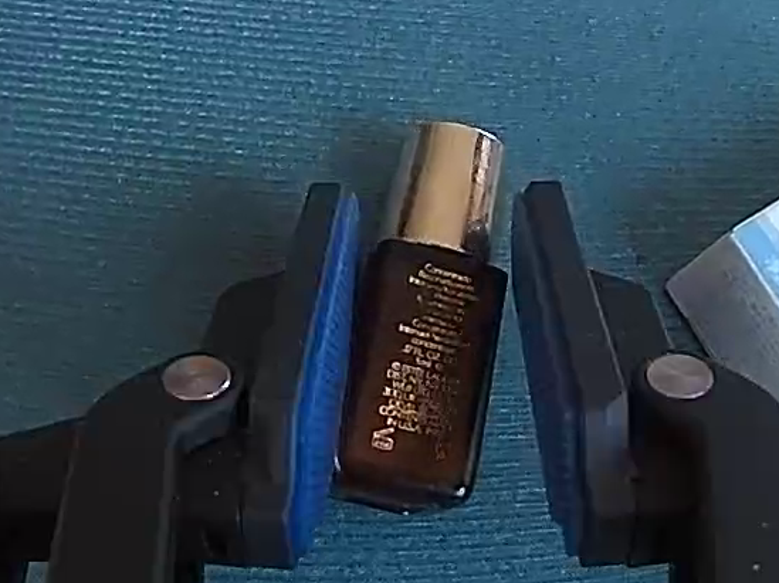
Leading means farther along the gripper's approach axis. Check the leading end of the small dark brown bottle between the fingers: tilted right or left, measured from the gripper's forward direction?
right
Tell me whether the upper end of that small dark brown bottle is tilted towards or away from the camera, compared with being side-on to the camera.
away from the camera
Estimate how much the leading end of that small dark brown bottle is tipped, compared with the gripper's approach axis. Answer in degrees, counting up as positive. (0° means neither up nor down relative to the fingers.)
28
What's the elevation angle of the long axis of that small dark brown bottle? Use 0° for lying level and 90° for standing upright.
4 degrees
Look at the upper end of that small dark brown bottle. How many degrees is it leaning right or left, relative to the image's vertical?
8 degrees right
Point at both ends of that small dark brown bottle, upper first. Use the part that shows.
(456, 122) and (401, 510)
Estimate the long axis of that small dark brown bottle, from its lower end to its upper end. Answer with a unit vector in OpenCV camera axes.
[0.15, -0.88, 0.45]
